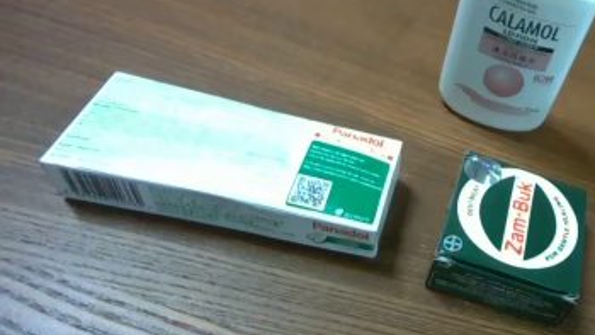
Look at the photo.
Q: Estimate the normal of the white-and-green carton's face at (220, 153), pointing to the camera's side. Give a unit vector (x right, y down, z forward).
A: [-0.05, -0.61, -0.79]
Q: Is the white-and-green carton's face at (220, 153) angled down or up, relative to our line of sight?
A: up
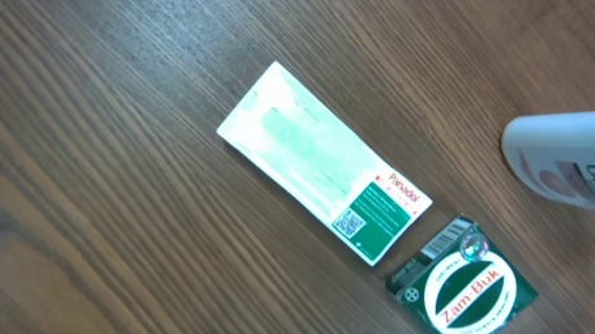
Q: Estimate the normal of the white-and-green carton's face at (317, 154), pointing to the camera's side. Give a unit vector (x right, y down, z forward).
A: [0.05, 0.05, -1.00]
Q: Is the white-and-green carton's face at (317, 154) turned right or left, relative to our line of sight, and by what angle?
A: right by 5 degrees
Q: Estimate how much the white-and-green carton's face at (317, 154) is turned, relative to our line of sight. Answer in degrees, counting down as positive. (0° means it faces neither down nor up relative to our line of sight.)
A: 1
